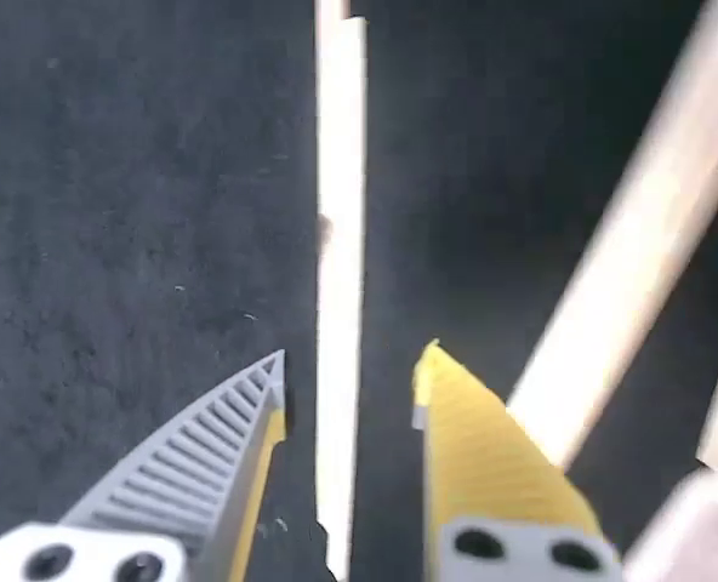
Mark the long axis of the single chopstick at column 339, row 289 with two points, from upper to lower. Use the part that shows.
column 345, row 0 and column 333, row 581
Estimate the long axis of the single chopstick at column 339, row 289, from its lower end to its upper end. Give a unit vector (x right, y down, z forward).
(0.03, -0.97, -0.23)
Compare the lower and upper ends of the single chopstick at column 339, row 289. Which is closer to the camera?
Upper
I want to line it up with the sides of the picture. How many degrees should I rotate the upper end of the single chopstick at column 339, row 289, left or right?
Turn it left by 1°
